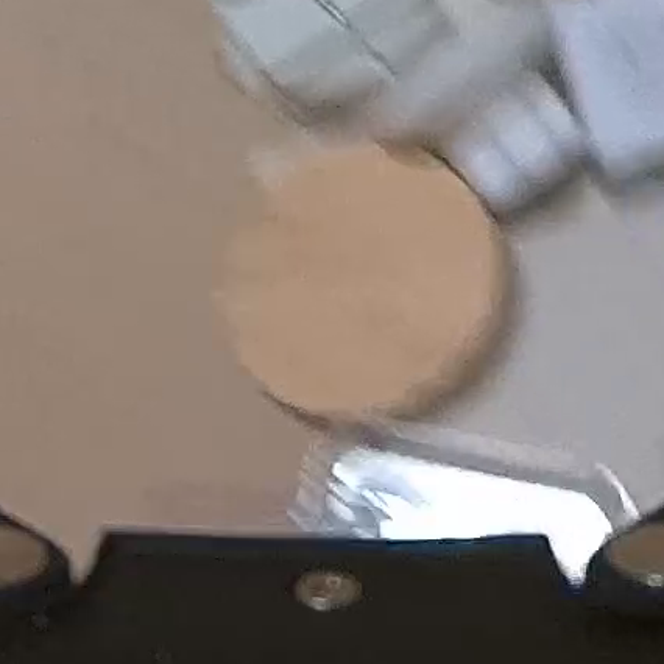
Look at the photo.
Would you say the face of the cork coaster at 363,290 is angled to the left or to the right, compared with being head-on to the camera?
Left.
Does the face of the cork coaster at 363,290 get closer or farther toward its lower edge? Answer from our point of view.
Closer.
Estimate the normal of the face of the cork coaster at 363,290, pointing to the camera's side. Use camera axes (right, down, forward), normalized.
x=-0.27, y=-0.27, z=-0.92
